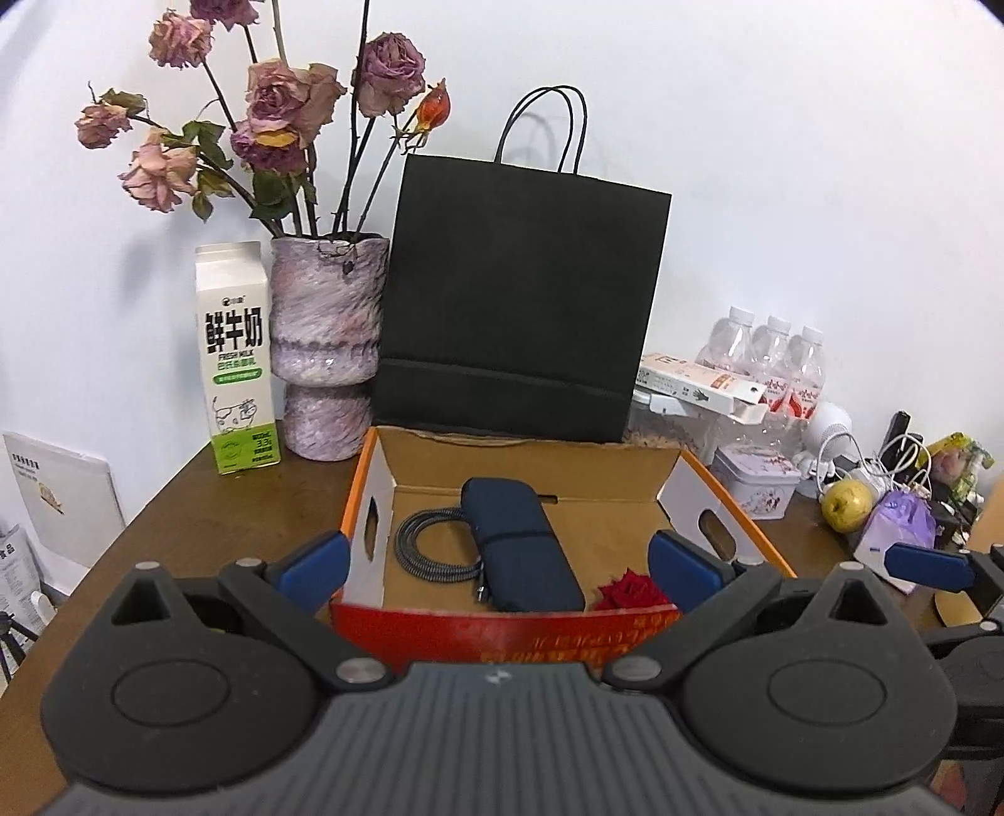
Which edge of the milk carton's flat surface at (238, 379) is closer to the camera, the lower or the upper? The upper edge
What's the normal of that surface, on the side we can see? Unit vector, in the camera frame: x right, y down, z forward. [0.61, 0.37, -0.71]
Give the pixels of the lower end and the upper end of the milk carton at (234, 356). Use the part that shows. (247, 469) and (232, 243)
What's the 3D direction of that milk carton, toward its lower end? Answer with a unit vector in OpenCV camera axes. [-0.10, 0.93, 0.36]
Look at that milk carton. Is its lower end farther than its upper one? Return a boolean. True
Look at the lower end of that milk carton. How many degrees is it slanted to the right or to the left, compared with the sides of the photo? To the right by 4°
